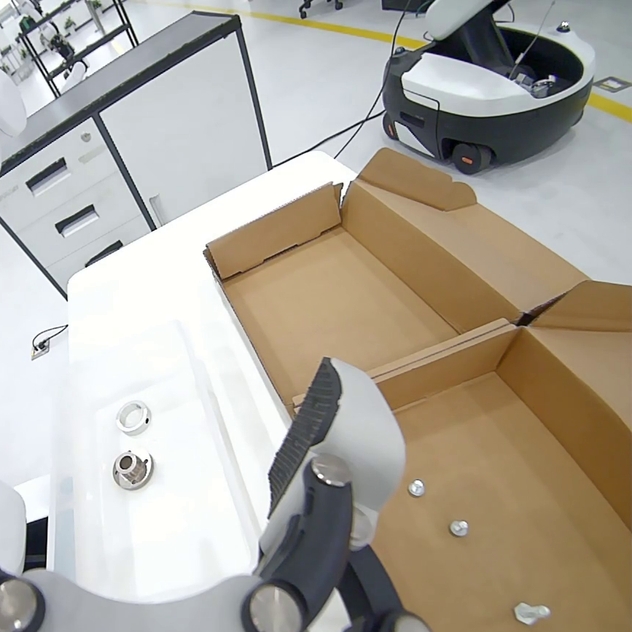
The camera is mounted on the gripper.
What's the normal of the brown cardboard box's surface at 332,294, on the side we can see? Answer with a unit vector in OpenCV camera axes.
x=-0.09, y=-0.65, z=-0.75
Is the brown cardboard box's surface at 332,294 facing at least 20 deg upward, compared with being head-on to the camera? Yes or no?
yes
